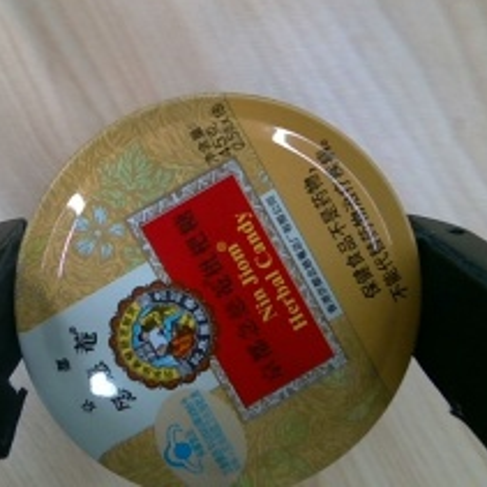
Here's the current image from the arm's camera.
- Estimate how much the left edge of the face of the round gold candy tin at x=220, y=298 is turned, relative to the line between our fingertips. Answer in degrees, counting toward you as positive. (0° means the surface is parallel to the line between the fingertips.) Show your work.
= Normal (right, down, forward): (0.17, 0.11, -0.98)
Line between the fingertips: (0.99, 0.00, 0.15)
Result: 1
